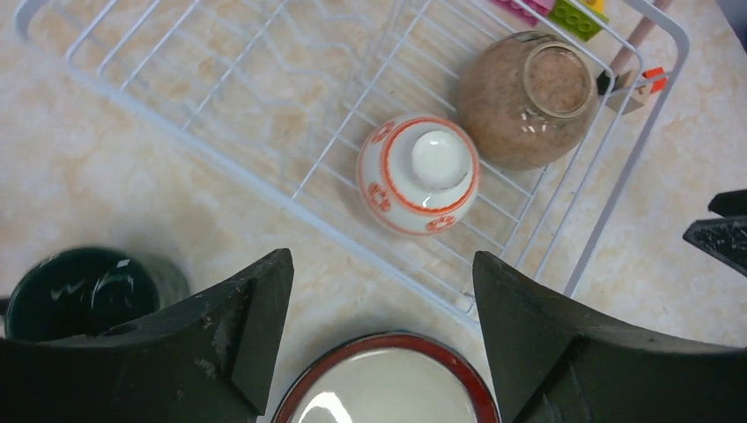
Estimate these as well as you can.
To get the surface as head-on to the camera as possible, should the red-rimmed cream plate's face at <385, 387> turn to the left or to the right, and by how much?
Turn it left by 16°.

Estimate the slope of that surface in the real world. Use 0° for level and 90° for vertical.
5°.

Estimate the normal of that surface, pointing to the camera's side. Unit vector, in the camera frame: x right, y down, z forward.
[0.23, -0.08, -0.97]

